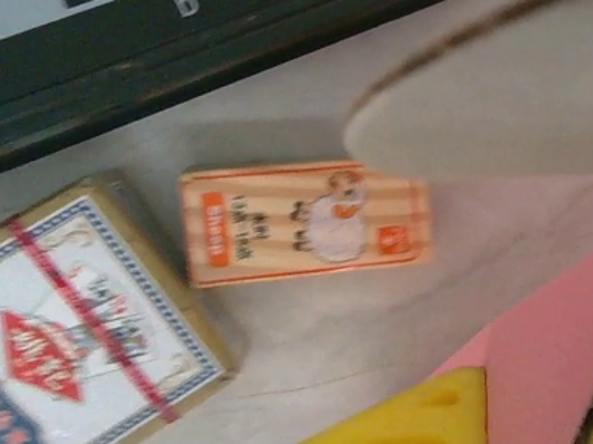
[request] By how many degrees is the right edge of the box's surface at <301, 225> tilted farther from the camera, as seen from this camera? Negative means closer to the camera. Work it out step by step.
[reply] Normal (right, down, forward): x=-0.05, y=0.18, z=-0.98
Result: -2
